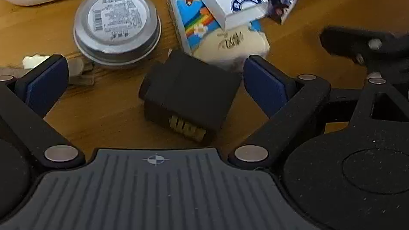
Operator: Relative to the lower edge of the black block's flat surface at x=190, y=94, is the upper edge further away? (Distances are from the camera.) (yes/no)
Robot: Yes.
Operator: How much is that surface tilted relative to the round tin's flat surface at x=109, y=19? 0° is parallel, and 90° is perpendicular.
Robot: 5 degrees.
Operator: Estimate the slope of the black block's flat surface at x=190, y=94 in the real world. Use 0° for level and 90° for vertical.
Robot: 5 degrees.
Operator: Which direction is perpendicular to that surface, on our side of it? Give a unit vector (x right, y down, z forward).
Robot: x=0.18, y=-0.25, z=-0.95
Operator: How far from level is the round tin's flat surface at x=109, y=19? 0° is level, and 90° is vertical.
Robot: 2 degrees.
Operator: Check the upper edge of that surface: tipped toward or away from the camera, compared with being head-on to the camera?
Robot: Away from the camera.
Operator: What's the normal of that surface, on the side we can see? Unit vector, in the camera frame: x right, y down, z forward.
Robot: x=0.13, y=-0.32, z=-0.94
